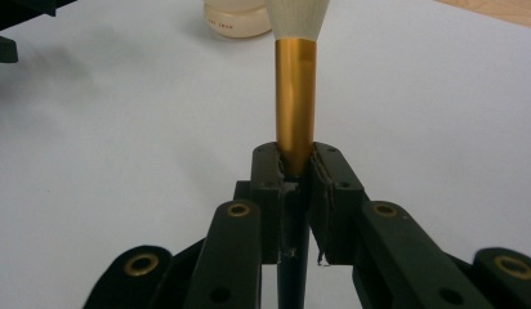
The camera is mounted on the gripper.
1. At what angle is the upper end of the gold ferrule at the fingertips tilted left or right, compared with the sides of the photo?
0 deg
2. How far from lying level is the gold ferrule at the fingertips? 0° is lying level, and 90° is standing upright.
50 deg
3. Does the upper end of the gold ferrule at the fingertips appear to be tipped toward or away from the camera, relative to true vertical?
away
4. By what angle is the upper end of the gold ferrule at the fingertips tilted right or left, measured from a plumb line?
3 deg right
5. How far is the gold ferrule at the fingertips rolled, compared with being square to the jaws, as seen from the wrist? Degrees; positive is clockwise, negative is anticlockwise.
-2
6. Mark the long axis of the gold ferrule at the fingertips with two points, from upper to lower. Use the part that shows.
296,38 and 296,175
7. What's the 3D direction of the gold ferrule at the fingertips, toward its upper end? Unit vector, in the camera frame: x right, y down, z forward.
[-0.03, -0.96, -0.27]
